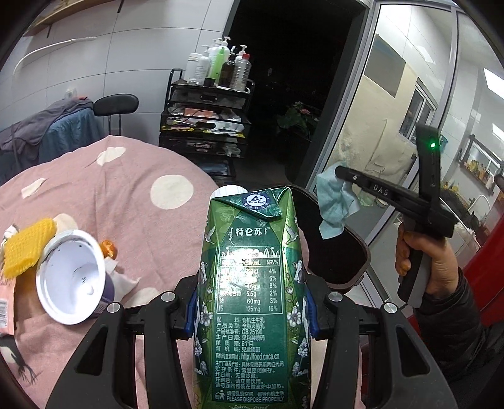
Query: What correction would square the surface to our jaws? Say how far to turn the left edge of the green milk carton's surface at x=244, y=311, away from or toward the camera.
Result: Turn it toward the camera by 2 degrees
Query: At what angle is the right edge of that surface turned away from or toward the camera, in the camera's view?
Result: Toward by 4 degrees
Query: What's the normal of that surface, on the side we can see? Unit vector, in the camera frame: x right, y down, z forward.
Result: [-0.03, -0.64, -0.77]
